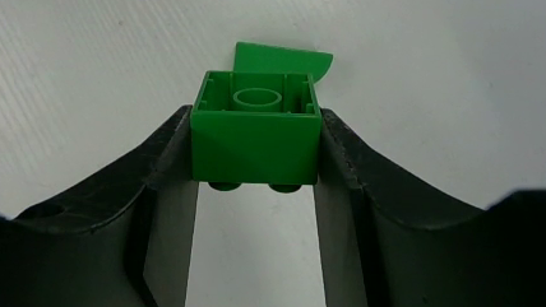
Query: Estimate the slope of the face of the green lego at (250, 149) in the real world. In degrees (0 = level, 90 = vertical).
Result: 19 deg
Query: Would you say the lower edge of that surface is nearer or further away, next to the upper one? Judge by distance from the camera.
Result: further away
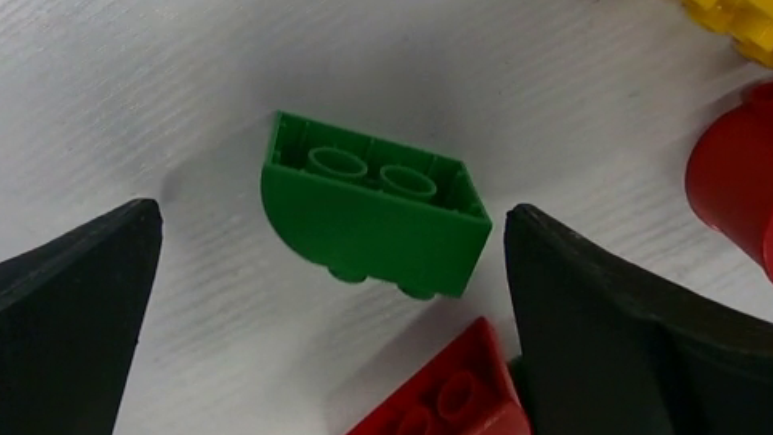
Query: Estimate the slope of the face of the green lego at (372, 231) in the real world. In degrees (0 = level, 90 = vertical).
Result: 1 deg
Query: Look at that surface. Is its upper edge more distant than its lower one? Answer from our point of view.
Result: no
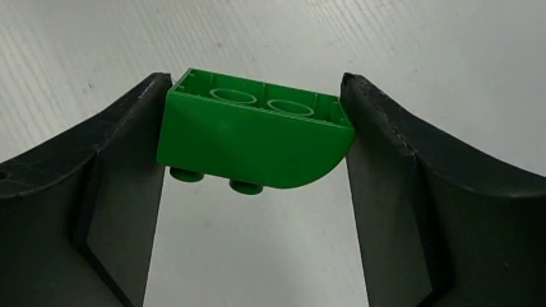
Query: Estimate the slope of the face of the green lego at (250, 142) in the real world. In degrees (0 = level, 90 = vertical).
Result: 21 deg
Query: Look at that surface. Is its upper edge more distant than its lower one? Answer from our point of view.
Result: no
